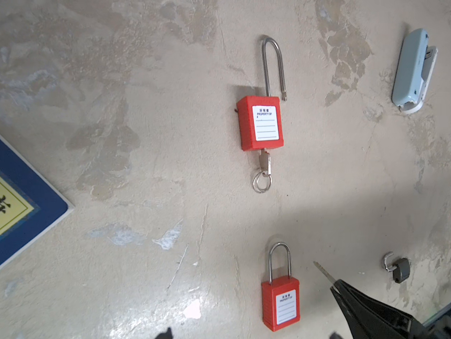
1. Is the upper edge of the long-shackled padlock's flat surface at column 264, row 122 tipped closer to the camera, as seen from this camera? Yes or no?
no
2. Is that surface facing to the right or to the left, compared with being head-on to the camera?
right
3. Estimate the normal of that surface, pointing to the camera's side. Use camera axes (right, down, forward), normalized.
(0.41, -0.08, -0.91)
